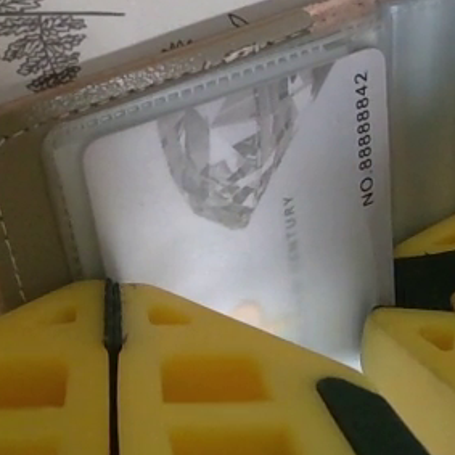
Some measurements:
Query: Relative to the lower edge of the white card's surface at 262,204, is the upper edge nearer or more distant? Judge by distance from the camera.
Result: Nearer.
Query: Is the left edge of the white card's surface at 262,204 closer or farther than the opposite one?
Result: Closer.
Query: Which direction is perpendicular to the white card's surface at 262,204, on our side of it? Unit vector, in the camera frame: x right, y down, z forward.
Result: (0.53, 0.40, -0.74)
